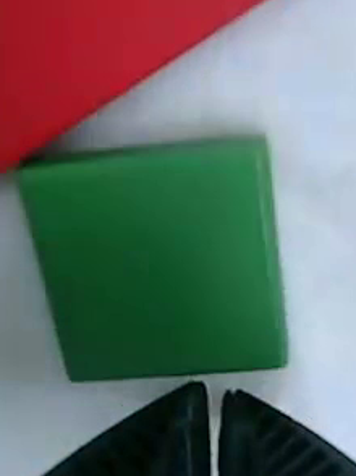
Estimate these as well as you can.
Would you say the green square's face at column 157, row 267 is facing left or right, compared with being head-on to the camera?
left

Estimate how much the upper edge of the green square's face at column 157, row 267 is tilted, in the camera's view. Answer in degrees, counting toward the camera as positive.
25

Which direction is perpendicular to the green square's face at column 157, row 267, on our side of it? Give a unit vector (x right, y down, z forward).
x=-0.13, y=0.38, z=-0.92

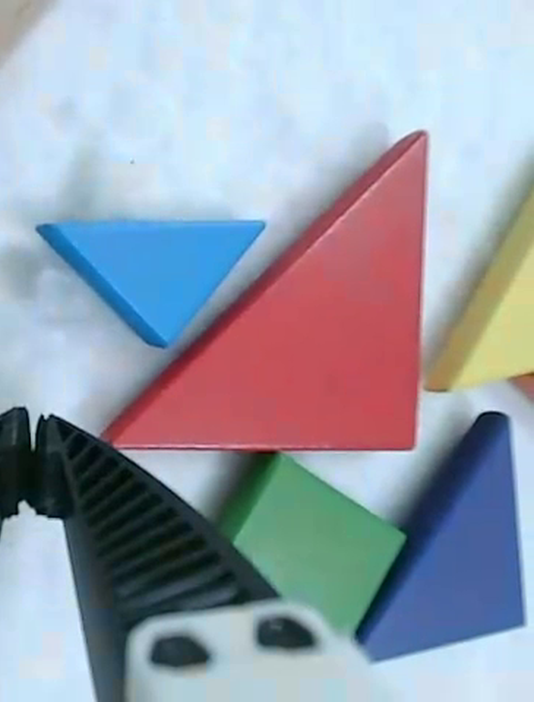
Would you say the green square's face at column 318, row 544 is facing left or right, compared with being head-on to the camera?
right

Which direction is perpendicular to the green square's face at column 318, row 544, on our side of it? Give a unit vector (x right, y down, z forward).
x=0.46, y=0.03, z=-0.89

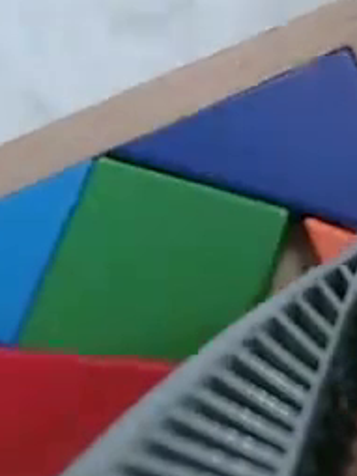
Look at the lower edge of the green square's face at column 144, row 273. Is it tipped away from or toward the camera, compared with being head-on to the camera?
toward the camera

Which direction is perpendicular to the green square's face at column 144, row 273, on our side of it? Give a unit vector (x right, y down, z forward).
x=-0.14, y=-0.26, z=-0.96

